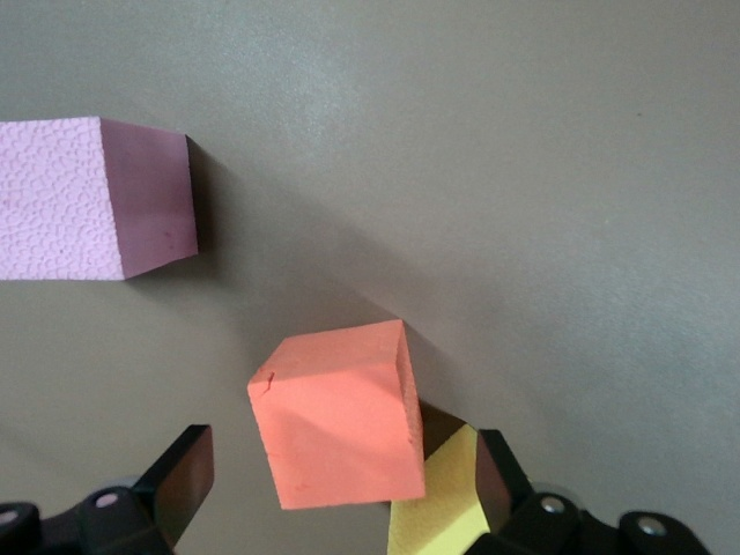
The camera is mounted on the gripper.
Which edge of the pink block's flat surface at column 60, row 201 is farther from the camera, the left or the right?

left

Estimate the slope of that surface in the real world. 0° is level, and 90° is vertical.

0°

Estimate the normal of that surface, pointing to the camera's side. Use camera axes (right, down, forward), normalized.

(-0.10, 0.19, -0.98)

